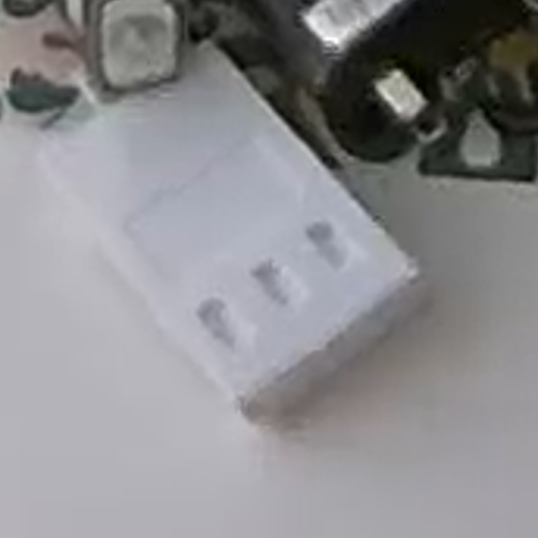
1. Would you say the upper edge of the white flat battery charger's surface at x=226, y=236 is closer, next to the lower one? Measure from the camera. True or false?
False.
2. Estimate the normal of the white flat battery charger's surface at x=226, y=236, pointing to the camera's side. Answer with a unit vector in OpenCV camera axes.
x=-0.26, y=-0.36, z=-0.89
